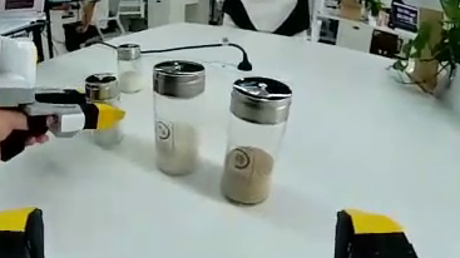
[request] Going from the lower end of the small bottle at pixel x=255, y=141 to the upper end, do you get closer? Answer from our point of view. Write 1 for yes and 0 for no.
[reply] 1
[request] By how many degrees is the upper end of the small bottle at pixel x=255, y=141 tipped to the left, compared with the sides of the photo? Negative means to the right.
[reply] -13
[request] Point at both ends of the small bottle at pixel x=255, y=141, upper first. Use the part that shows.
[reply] x=268, y=78 and x=240, y=203
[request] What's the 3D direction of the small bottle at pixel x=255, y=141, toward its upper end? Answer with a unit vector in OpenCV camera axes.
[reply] x=0.13, y=-0.85, z=-0.51
